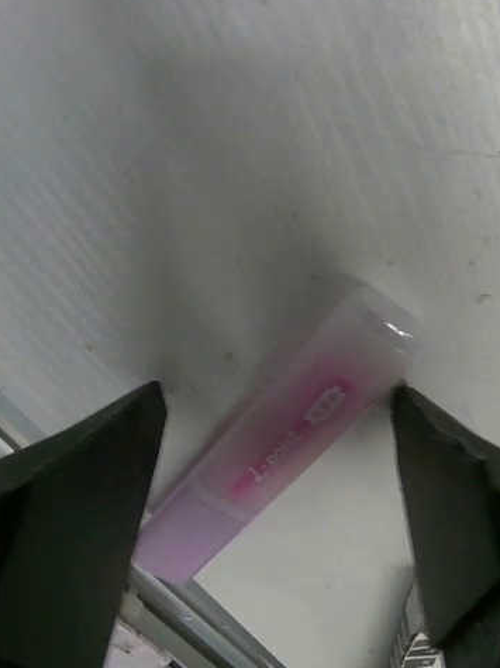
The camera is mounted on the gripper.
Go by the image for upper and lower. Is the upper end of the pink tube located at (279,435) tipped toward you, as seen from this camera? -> Yes
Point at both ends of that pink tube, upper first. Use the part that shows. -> (399,308) and (147,573)
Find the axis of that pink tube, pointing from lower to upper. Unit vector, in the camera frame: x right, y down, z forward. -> [0.61, -0.71, -0.35]
